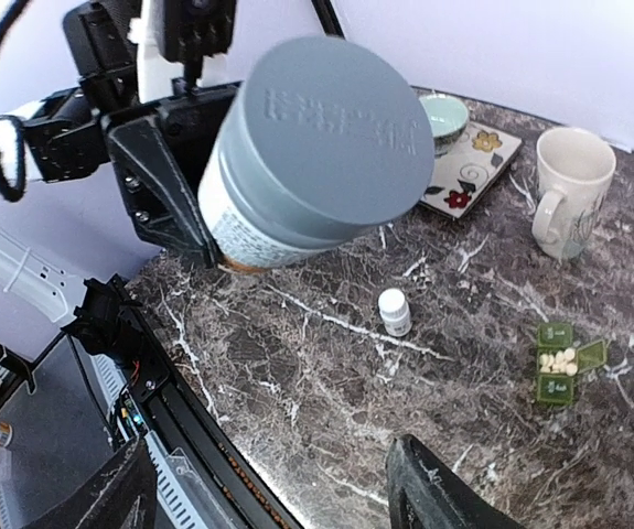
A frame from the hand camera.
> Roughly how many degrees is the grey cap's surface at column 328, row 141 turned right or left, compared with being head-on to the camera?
right by 26 degrees
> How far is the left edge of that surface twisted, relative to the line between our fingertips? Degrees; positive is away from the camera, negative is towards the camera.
-16
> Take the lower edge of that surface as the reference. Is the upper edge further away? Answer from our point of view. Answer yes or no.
yes
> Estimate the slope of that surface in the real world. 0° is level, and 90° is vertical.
50 degrees
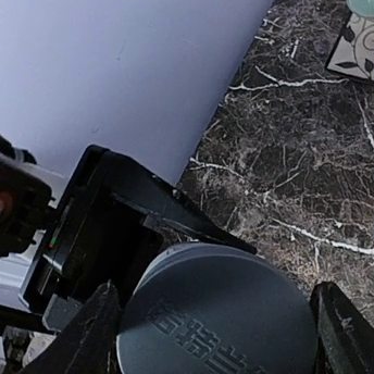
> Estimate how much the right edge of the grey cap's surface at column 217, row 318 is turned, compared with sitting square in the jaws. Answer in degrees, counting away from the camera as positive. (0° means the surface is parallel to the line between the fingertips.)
2
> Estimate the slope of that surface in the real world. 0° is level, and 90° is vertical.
49 degrees
